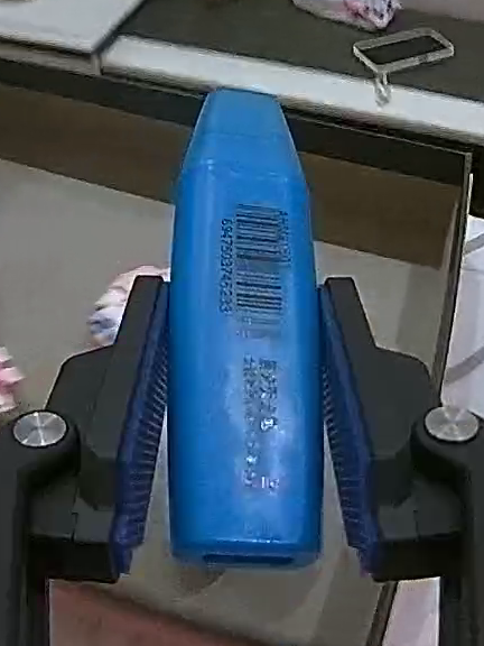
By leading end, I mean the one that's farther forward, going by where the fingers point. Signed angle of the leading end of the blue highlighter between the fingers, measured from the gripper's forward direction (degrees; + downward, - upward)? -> -32
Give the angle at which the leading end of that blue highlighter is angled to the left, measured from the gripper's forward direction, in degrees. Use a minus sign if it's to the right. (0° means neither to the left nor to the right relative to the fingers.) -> -1
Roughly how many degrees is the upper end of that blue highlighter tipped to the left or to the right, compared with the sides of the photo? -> 0 deg.
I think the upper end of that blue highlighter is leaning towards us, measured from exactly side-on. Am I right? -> No.
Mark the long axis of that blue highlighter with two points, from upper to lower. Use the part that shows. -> column 244, row 90 and column 242, row 568
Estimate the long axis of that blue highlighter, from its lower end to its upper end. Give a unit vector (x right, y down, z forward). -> (0.01, -0.89, 0.46)
